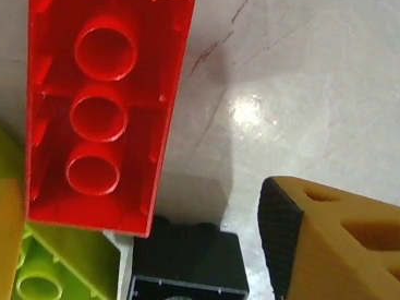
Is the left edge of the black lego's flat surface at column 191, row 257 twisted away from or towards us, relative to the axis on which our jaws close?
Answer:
Towards
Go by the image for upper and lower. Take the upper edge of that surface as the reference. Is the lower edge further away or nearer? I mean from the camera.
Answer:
Nearer
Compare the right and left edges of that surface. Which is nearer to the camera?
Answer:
Left
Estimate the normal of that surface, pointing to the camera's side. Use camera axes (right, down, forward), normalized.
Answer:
x=0.23, y=-0.79, z=-0.57
